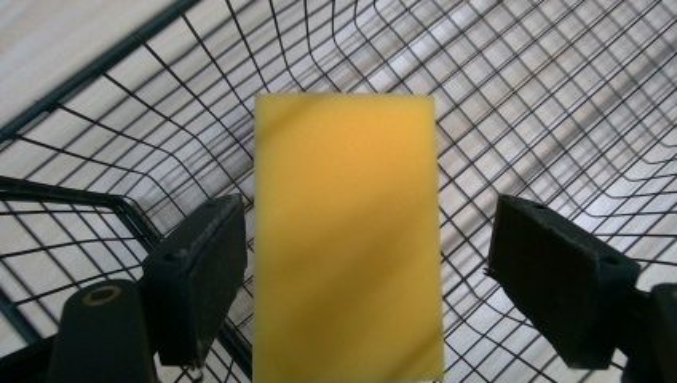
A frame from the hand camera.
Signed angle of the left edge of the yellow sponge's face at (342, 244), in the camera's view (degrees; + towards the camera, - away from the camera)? 4
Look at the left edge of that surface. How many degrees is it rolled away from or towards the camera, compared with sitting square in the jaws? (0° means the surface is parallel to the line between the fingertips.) Towards by 3°.
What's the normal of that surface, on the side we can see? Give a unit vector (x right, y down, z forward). [0.06, -0.10, -0.99]
